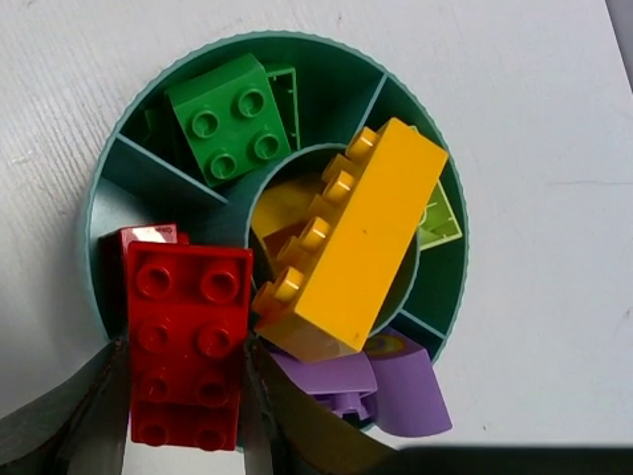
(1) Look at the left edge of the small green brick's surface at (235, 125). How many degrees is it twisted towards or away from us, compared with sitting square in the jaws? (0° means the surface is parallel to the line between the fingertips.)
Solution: towards by 12°
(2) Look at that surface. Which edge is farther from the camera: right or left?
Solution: right
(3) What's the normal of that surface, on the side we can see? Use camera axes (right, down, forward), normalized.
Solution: [0.39, 0.26, -0.88]
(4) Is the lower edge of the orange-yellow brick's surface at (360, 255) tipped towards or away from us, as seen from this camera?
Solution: towards
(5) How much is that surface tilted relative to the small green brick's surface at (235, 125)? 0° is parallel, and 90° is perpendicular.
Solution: 26°
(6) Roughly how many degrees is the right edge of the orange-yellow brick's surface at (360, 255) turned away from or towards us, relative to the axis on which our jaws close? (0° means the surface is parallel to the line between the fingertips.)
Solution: away by 20°
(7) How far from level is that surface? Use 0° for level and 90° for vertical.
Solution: 8°
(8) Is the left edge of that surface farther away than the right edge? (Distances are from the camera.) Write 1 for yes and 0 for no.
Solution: 0
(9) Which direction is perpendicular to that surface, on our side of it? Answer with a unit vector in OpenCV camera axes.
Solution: [0.52, -0.17, -0.83]
